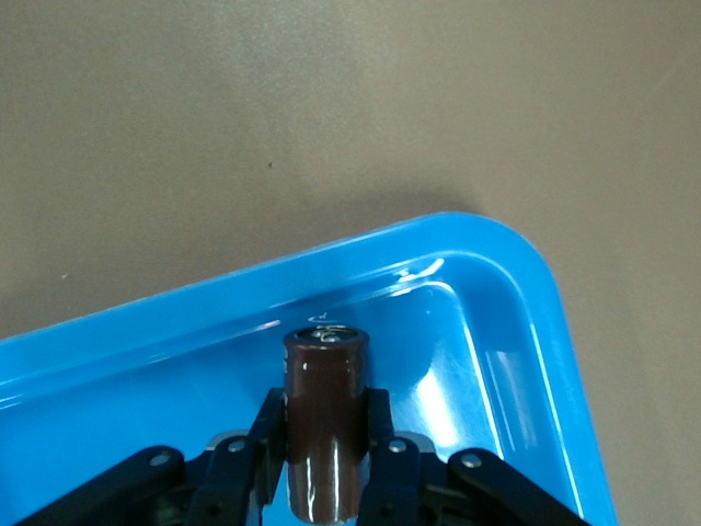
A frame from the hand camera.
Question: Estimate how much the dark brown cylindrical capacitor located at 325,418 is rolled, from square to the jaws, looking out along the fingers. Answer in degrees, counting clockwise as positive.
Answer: 1

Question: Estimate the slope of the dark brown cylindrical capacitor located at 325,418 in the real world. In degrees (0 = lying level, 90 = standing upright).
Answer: 5°

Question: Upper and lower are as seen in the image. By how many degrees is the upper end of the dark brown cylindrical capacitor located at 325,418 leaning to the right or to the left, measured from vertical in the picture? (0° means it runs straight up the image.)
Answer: 0°

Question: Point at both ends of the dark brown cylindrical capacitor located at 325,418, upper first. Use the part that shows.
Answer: 325,325 and 325,524

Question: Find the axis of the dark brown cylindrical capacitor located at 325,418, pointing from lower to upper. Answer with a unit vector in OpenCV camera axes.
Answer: x=0.00, y=-1.00, z=0.04

